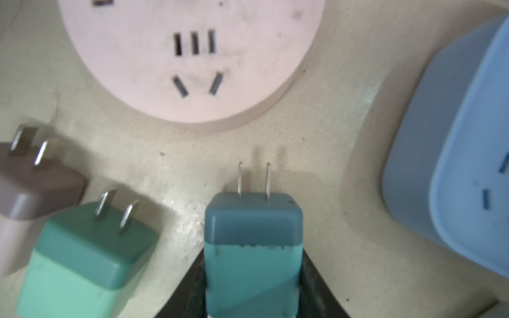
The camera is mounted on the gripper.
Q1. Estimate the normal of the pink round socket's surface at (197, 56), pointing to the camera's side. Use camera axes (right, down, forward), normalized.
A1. x=0.00, y=0.08, z=-1.00

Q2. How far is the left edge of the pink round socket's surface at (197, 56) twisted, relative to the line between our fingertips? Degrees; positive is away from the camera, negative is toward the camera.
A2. 2

